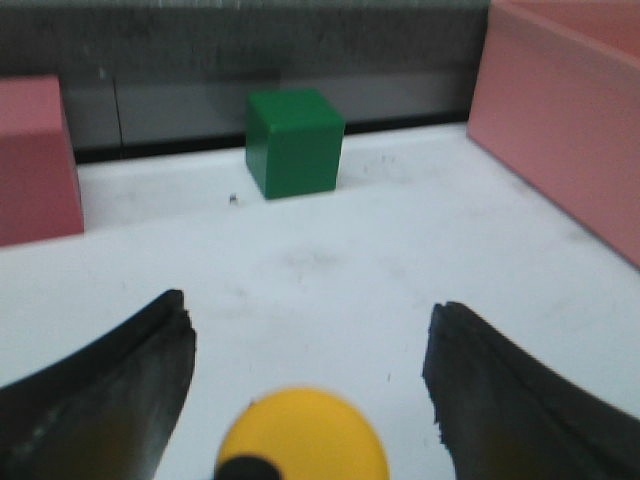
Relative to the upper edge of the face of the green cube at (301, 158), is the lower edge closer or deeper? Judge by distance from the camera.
Deeper.

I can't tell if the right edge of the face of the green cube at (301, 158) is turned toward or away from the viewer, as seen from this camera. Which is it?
Away from the viewer.

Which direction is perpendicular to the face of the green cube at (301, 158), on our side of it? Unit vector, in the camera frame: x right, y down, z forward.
[0.36, 0.61, -0.71]

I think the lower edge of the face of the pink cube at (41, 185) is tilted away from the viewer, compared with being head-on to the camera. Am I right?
Yes.

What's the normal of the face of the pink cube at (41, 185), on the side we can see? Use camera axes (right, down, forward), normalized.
[0.41, 0.61, -0.68]

